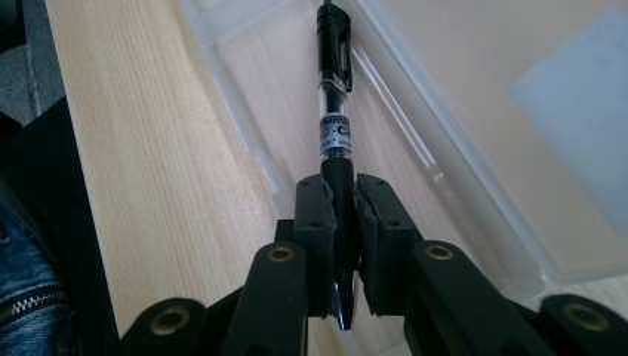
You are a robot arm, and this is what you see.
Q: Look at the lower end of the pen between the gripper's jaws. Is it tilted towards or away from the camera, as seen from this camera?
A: towards the camera
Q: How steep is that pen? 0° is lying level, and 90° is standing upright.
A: 5°
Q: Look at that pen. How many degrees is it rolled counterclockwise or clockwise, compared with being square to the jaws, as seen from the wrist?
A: 3° counterclockwise
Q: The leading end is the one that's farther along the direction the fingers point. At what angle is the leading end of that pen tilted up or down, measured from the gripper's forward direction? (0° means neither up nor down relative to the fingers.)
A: 54° up
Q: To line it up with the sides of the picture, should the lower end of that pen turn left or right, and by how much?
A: turn it 4° left
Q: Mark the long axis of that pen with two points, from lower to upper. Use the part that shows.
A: (x=350, y=328) and (x=328, y=0)
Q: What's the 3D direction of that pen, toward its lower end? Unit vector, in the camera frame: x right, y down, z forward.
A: [0.04, 0.95, -0.31]
